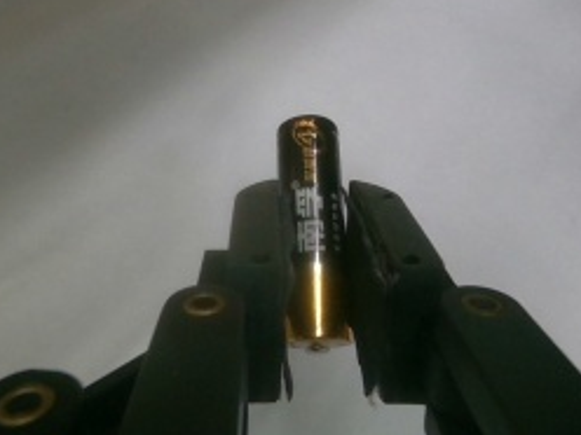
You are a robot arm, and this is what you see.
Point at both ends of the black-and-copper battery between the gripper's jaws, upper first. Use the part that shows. <308, 115> and <320, 349>
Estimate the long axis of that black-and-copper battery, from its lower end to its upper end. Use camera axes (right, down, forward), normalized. [-0.04, -0.98, 0.20]
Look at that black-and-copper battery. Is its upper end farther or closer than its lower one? Farther.
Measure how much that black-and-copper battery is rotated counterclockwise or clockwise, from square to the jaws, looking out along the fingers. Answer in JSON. {"direction": "counterclockwise", "degrees": 2}
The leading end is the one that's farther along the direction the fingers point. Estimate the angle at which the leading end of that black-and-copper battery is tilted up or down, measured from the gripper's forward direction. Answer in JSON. {"direction": "up", "degrees": 58}
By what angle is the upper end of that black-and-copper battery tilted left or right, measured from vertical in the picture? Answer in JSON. {"direction": "left", "degrees": 3}
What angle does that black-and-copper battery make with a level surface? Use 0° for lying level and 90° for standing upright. 9 degrees.
